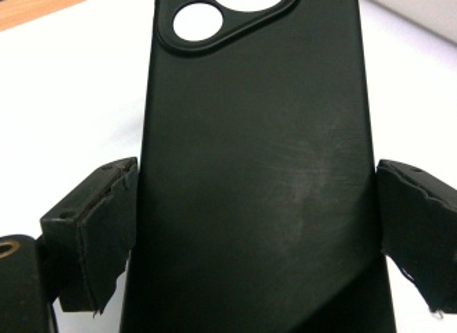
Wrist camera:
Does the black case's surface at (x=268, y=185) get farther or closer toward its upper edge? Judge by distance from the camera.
farther
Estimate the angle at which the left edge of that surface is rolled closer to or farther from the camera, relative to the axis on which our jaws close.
closer by 1°
